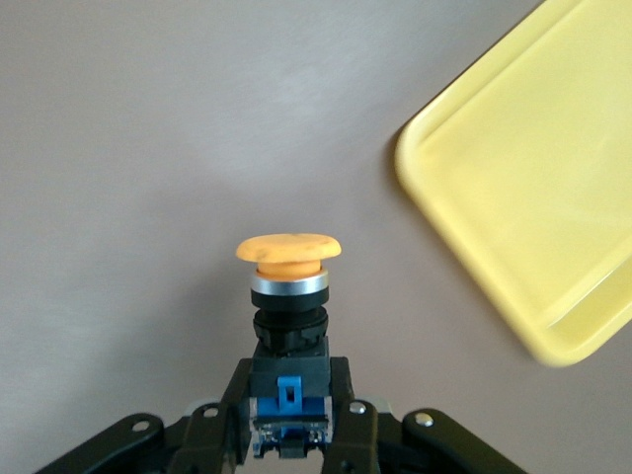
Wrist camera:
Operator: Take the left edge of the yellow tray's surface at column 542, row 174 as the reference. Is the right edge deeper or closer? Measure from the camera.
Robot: deeper
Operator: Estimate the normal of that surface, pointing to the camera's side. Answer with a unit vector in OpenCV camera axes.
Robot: [0.15, 0.17, -0.97]
